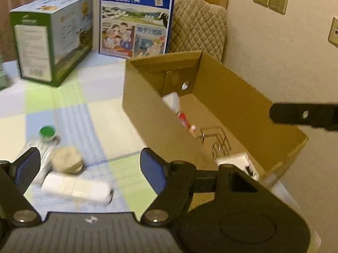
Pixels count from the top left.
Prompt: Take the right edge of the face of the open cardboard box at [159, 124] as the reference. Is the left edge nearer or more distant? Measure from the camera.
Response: More distant.

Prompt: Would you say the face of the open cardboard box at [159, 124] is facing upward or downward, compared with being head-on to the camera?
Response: Down.

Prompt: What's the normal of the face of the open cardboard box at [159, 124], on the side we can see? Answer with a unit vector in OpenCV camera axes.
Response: [-0.84, 0.24, -0.49]

